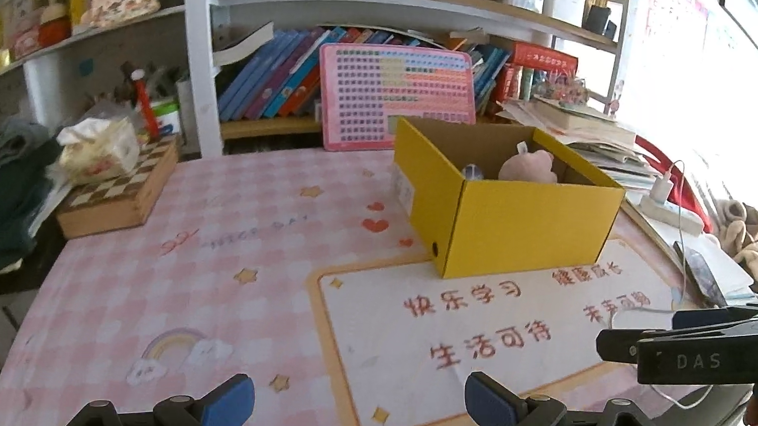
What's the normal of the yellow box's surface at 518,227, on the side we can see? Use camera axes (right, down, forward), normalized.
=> [0.23, 0.52, -0.82]
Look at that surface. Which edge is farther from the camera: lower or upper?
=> Lower.
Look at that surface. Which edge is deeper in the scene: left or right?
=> Right.
